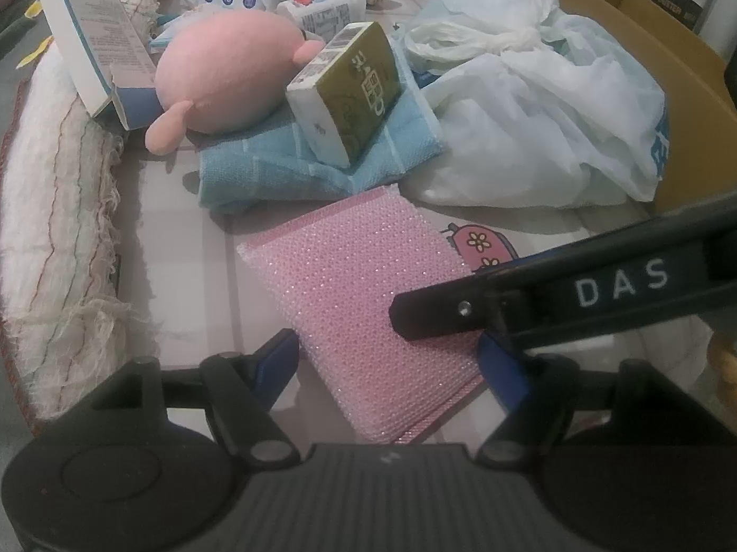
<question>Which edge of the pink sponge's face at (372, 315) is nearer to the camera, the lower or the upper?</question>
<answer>The lower edge.</answer>
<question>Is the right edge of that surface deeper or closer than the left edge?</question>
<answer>Deeper.</answer>
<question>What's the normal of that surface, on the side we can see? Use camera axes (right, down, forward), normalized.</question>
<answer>x=0.18, y=-0.46, z=-0.87</answer>
